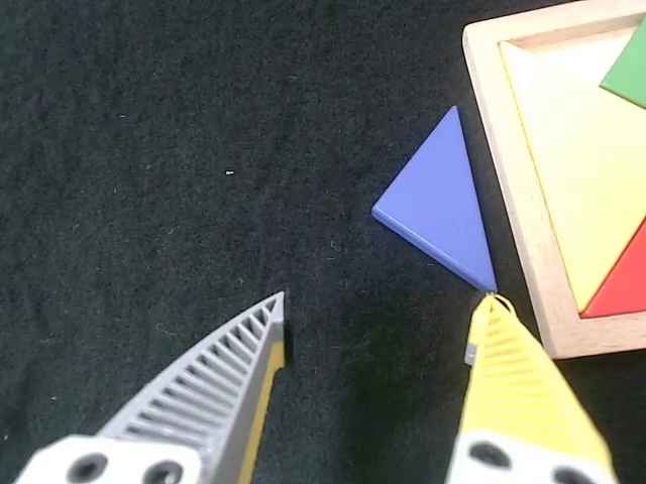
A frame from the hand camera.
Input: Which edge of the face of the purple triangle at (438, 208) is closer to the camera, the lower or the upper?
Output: the lower edge
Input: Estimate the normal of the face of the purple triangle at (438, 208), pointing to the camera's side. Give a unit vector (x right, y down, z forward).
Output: (-0.12, -0.28, -0.95)
